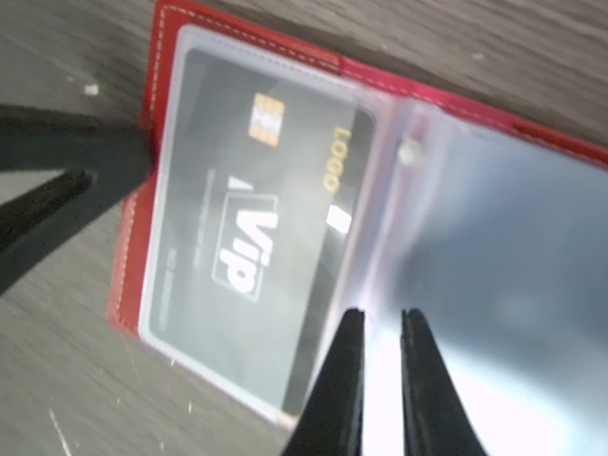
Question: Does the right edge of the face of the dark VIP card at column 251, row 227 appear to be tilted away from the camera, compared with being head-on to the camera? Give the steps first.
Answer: Normal (right, down, forward): [-0.45, 0.41, -0.80]
Result: No.

